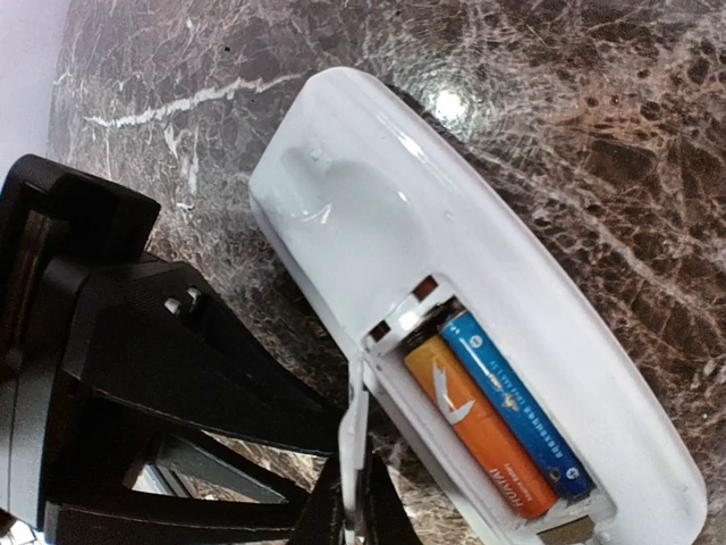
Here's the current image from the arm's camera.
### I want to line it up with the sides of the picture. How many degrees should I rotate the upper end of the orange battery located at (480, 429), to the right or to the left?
Turn it right by 36 deg

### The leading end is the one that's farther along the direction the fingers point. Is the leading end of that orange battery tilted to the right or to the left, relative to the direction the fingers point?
Left

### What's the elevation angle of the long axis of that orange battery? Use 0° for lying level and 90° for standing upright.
0 deg

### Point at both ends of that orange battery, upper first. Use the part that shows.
(418, 345) and (542, 514)

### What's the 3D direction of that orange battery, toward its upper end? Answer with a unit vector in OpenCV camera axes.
(-0.57, -0.77, 0.29)

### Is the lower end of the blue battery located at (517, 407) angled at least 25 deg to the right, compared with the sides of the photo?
Yes

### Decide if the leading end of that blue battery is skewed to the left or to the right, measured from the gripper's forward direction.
Left

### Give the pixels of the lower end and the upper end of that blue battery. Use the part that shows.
(581, 497) and (450, 319)

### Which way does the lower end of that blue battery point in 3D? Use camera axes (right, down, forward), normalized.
(0.57, 0.76, -0.32)

